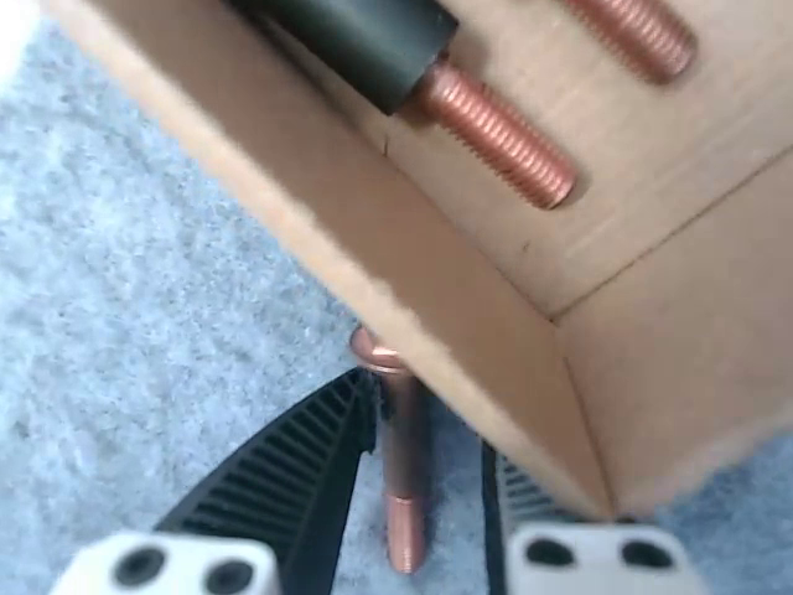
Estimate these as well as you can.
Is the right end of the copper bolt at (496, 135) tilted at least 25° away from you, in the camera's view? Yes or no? No
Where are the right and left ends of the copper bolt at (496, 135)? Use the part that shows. (567, 196) and (425, 73)
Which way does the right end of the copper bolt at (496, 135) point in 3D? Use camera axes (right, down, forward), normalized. x=0.79, y=0.56, z=0.26
